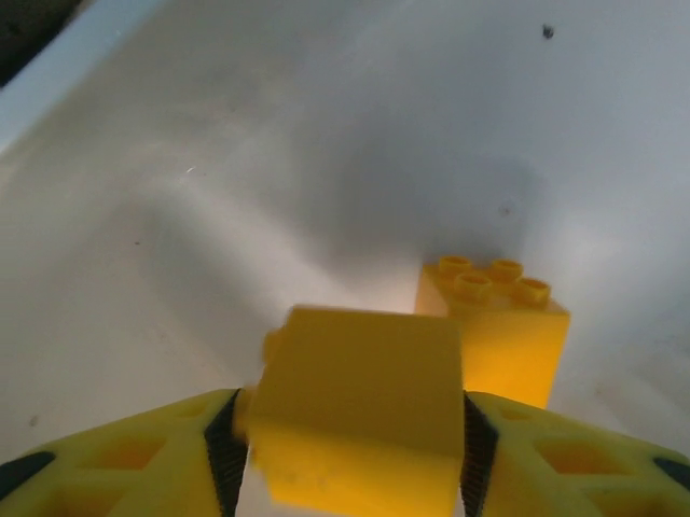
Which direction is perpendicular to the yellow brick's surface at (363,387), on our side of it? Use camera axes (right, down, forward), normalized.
[-0.01, -0.80, -0.60]
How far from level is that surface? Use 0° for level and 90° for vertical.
71 degrees
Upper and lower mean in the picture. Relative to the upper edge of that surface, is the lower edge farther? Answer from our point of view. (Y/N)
N
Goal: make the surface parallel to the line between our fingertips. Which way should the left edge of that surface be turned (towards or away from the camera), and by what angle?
0 degrees
